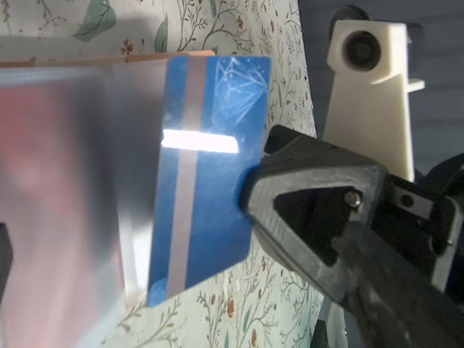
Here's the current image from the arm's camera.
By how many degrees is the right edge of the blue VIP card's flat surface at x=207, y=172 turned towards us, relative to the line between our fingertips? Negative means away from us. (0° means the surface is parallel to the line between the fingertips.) -33
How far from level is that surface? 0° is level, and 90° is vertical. 29°
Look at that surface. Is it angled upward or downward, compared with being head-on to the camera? down
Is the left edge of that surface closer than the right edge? yes
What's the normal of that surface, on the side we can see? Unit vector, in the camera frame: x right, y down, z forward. x=0.68, y=0.37, z=-0.63
